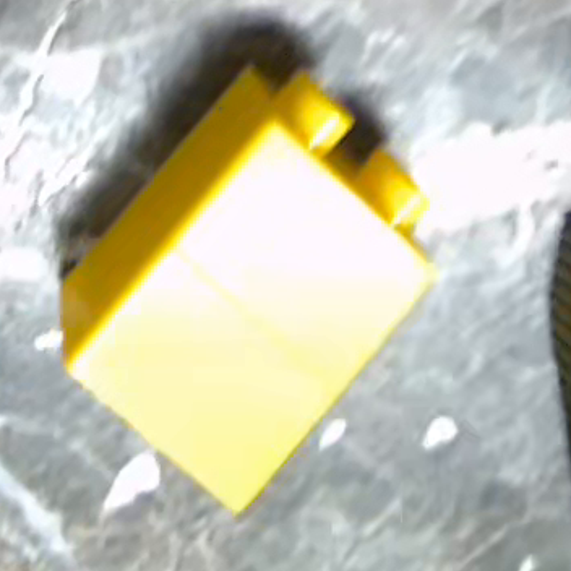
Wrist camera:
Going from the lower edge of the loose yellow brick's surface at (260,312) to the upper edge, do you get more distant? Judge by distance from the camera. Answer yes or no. No.
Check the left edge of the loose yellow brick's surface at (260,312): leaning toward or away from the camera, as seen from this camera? Toward the camera.
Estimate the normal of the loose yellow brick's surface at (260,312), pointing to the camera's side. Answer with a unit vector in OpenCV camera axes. x=0.22, y=0.55, z=-0.81
